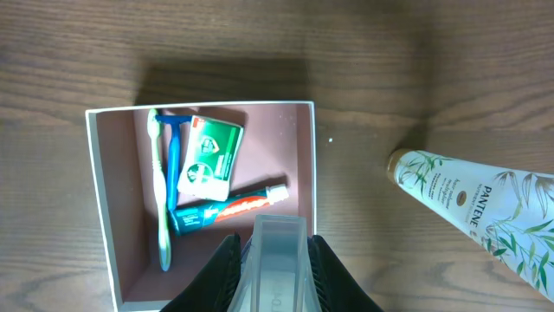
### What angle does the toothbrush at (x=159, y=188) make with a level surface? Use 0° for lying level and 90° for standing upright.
1 degree

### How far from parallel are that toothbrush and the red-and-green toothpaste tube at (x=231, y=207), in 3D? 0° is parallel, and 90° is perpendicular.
74 degrees

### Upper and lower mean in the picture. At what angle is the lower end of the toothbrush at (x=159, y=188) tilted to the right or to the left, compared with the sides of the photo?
6 degrees to the right

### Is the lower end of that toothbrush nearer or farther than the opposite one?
farther

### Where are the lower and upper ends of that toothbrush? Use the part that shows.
(x=167, y=270) and (x=151, y=109)

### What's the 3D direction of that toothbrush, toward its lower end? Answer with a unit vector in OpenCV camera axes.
[0.01, 0.98, 0.20]

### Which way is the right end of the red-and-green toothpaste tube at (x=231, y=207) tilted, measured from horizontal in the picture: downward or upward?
upward

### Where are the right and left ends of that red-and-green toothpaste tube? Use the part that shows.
(x=287, y=190) and (x=172, y=225)

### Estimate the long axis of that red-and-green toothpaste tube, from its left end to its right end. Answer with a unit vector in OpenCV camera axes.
[0.96, -0.29, 0.01]

